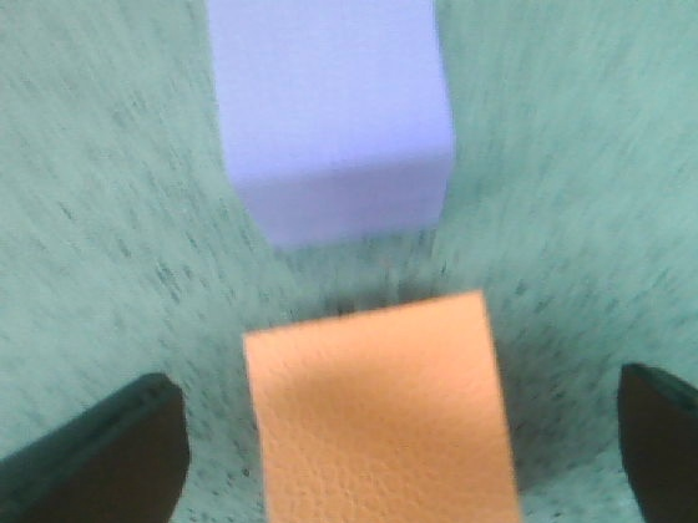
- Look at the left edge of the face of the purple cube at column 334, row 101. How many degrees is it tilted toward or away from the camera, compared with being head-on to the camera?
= Away by 6 degrees
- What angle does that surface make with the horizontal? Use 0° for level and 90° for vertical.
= 3 degrees
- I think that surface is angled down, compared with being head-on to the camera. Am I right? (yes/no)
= No
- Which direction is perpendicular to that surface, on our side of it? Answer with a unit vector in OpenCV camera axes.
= (-0.08, -0.19, -0.98)
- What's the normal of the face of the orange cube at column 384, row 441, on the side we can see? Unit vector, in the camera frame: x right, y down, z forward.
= (-0.09, -0.28, -0.96)
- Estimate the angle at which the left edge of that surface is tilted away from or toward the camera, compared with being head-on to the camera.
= Away by 2 degrees
